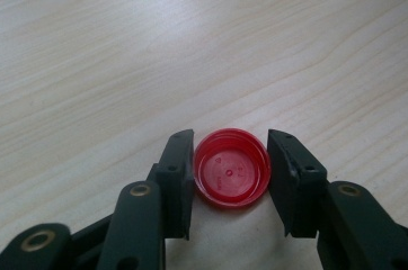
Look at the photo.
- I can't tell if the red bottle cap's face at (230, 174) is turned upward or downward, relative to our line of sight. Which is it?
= up
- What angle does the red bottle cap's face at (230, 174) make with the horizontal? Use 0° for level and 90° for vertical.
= 1°
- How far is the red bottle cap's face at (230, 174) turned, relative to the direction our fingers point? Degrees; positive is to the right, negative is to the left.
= 0
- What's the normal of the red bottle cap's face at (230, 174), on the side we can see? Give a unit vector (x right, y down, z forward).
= x=-0.01, y=-0.44, z=-0.90
